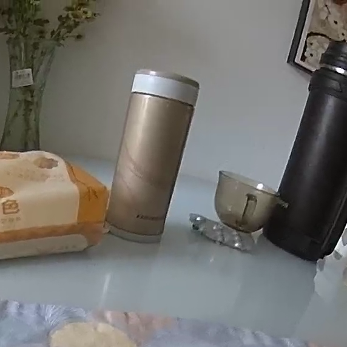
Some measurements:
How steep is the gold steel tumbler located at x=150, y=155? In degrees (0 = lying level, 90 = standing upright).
89 deg.
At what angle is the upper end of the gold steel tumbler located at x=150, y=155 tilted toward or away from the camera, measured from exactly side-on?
Toward the camera by 7 deg.
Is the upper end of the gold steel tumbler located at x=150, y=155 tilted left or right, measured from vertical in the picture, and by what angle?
Right by 12 deg.
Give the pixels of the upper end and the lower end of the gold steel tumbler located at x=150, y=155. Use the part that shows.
x=167, y=72 and x=132, y=240
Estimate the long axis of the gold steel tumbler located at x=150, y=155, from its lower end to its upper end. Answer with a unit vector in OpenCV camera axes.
x=0.24, y=-0.96, z=-0.15
